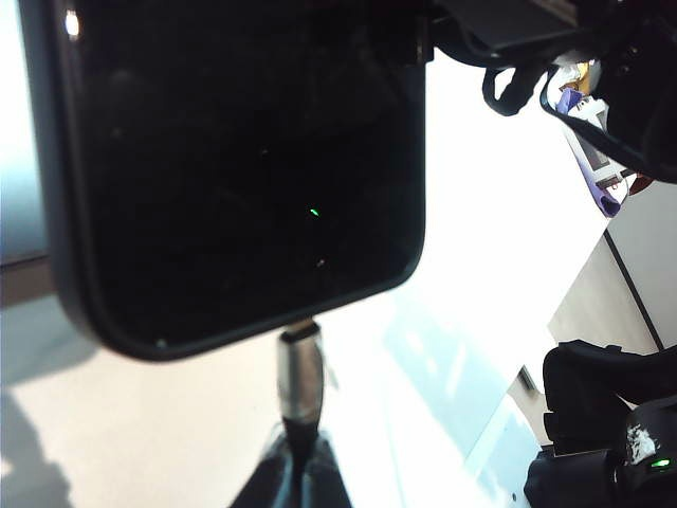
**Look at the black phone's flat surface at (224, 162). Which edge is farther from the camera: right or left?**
right

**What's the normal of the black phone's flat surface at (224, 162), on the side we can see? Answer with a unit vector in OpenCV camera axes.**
x=0.72, y=0.08, z=-0.69

